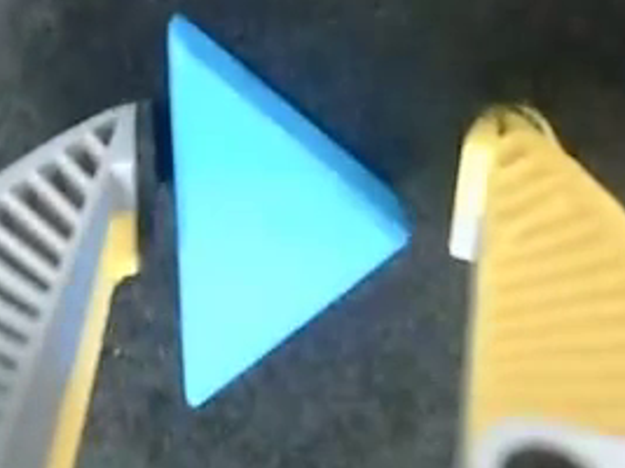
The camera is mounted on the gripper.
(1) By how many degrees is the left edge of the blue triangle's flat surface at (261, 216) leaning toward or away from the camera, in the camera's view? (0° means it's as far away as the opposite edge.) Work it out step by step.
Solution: Normal (right, down, forward): [0.14, 0.47, -0.87]
Result: Toward the camera by 6 degrees
